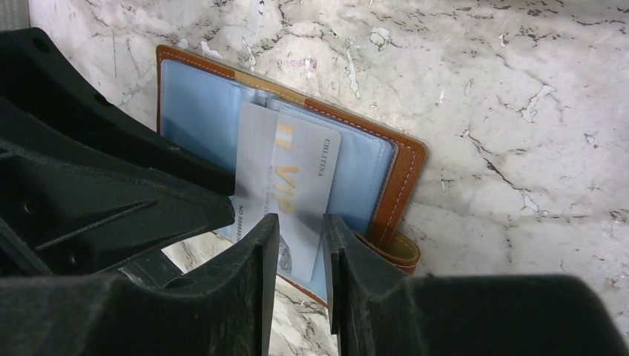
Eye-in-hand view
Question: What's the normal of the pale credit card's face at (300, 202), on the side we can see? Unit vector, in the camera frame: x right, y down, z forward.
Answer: (-0.48, 0.28, -0.83)

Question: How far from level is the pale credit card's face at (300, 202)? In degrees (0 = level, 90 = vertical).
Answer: 4 deg

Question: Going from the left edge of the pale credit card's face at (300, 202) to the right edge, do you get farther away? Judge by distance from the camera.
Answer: no

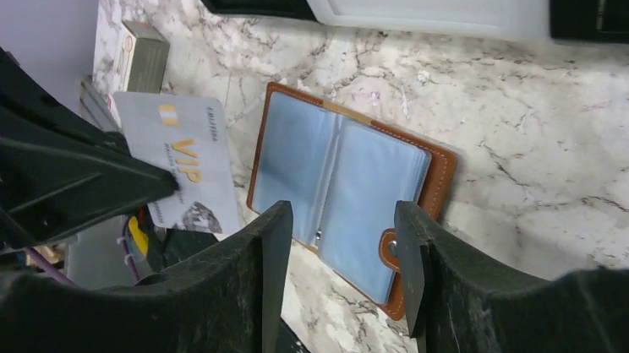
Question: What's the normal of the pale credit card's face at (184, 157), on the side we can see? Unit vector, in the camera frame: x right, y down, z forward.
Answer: (-0.20, 0.55, -0.81)

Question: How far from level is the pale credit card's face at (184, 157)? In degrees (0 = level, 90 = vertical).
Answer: 43 deg

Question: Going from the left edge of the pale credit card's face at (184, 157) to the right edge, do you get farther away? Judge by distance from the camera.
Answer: no

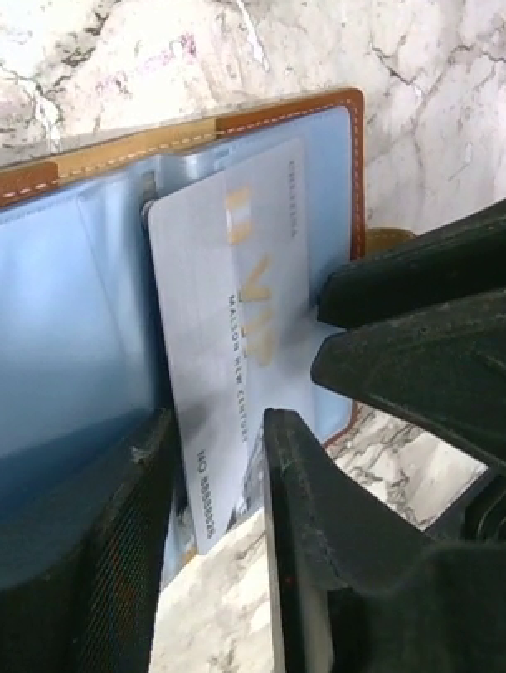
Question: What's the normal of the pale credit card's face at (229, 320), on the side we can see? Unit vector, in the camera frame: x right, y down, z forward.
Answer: (0.82, 0.19, -0.54)

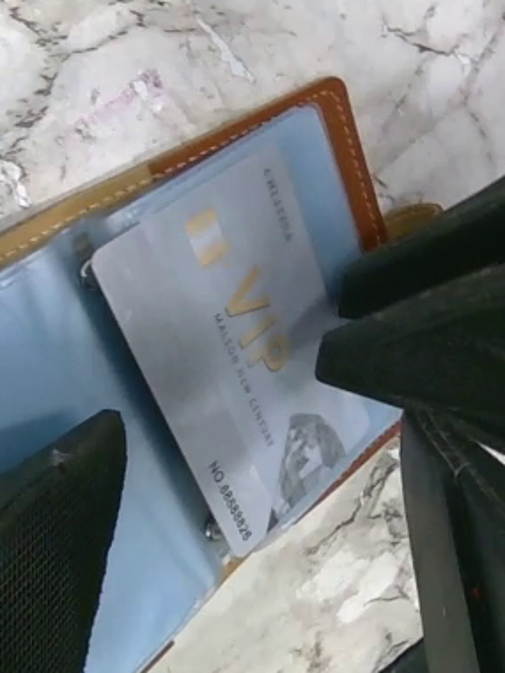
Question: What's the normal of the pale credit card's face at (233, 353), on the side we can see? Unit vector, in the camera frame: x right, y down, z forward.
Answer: (0.61, 0.18, -0.77)

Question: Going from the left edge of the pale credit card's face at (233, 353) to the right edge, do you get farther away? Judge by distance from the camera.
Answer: yes

